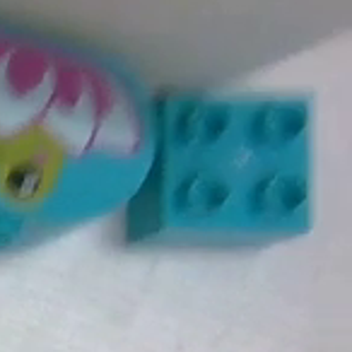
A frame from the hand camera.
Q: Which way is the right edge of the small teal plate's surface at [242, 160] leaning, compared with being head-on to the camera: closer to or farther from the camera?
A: Farther from the camera.
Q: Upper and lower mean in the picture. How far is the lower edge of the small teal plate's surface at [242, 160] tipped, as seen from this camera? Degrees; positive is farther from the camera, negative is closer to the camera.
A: -13
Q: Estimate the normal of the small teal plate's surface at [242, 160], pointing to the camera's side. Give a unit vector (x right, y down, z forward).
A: x=0.37, y=-0.20, z=-0.91
